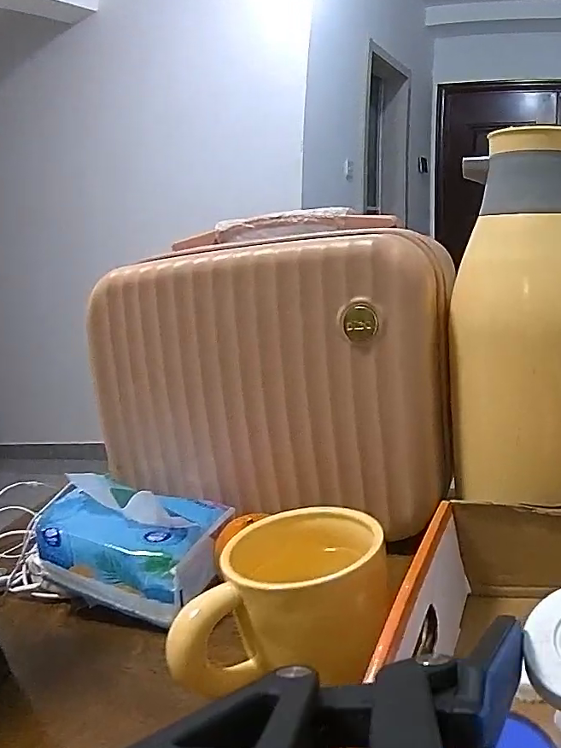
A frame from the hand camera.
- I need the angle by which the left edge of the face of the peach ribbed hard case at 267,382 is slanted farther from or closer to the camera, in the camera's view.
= 25 deg farther
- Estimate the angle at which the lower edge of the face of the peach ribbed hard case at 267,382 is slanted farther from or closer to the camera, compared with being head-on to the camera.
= 14 deg farther
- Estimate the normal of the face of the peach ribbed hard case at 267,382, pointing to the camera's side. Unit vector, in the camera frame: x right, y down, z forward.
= (-0.40, 0.21, -0.89)
